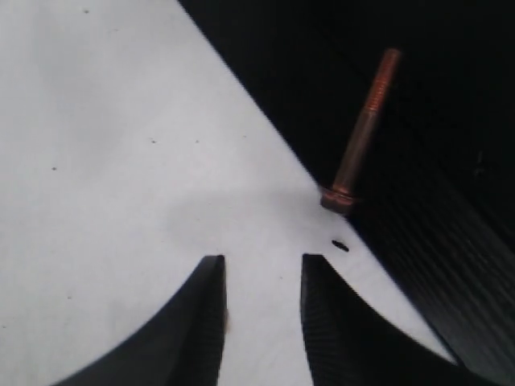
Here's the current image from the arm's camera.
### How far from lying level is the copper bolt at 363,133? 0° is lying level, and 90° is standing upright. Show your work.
Ends: upper 395,48; lower 333,211
Axis, lower to upper (right, down, forward): (0.34, -0.94, -0.08)
Up: (-0.41, -0.09, -0.91)
Result: 1 degree

